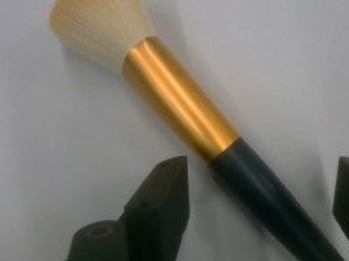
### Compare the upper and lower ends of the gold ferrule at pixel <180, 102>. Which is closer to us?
Lower.

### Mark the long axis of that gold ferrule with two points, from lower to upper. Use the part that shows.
<222, 151> and <132, 48>

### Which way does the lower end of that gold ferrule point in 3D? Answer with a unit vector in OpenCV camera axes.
[0.64, 0.75, -0.15]

